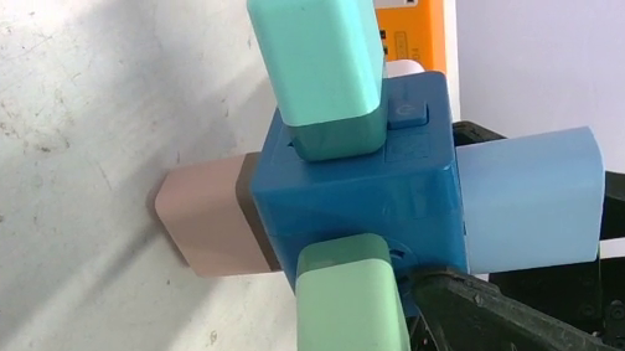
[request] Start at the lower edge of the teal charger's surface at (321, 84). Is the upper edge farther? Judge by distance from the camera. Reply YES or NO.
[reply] NO
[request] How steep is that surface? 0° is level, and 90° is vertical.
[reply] 73 degrees
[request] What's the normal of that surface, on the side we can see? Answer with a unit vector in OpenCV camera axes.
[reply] x=-0.10, y=0.57, z=-0.82
